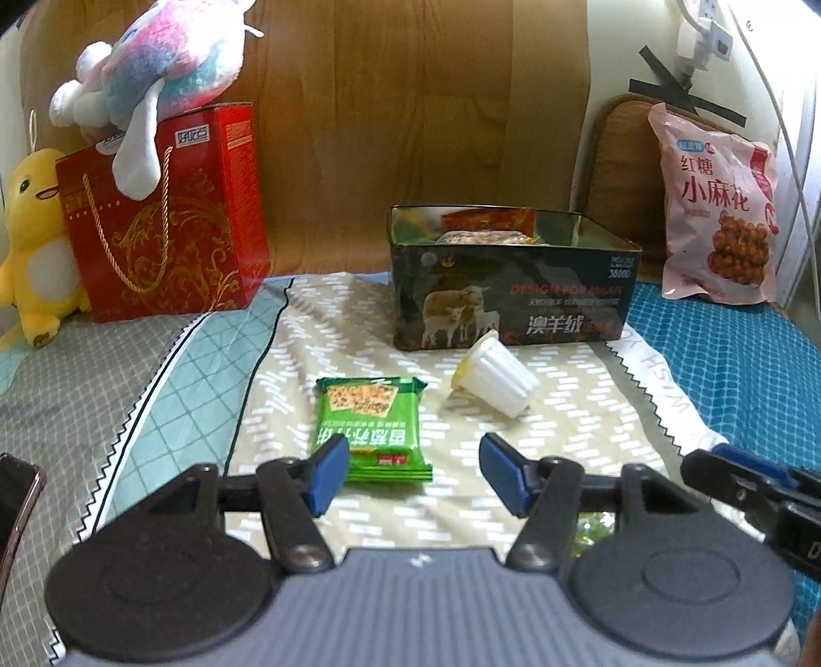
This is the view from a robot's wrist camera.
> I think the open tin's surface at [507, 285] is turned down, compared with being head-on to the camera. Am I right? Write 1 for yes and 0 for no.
1
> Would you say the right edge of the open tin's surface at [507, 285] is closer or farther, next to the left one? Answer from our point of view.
farther
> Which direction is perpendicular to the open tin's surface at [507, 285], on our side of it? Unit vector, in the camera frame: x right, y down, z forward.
(0.08, 0.51, -0.86)
